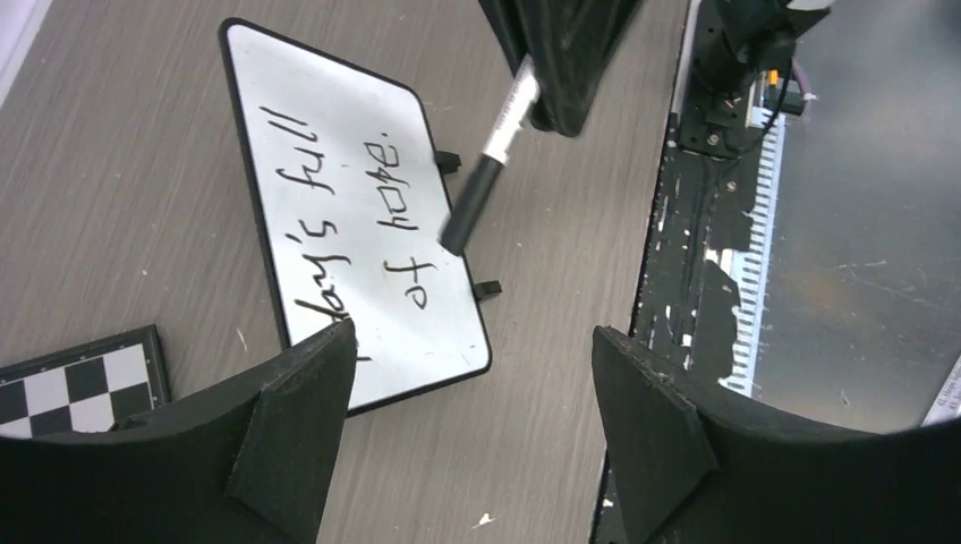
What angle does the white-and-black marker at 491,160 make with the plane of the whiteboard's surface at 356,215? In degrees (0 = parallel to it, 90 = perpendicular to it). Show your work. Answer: Ends: upper 539,61; lower 448,251
Axis, lower to upper (right, down, forward): x=0.43, y=-0.90, z=0.01
Other normal: x=0.77, y=-0.32, z=-0.55
Result: 38 deg
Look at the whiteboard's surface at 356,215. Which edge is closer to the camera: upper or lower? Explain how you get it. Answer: Normal (right, down, forward): x=0.77, y=-0.32, z=-0.55
Result: Lower
